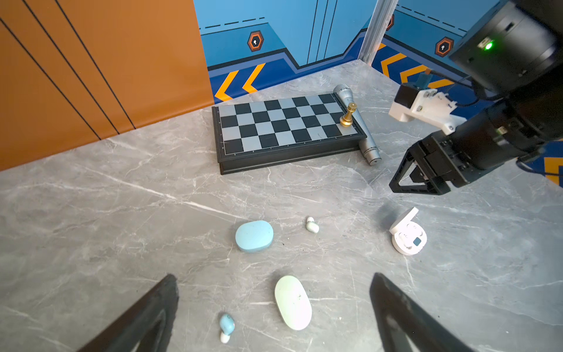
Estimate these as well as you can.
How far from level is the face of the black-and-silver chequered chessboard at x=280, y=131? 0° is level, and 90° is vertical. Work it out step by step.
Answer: Normal (right, down, forward): [0.08, -0.58, -0.81]
Up: [0.08, -0.59, -0.81]
Result: 0 deg
